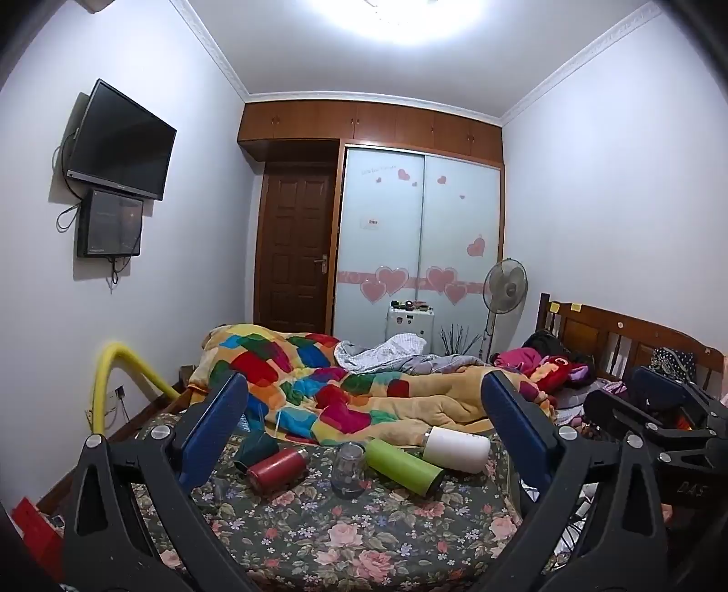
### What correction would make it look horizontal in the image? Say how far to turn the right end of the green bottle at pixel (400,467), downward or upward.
turn it 29 deg up

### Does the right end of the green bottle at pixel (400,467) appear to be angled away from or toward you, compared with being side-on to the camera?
toward

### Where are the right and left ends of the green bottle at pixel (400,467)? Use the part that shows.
(437,487) and (363,445)

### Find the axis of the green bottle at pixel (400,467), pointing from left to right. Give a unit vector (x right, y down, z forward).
(0.73, 0.17, -0.67)

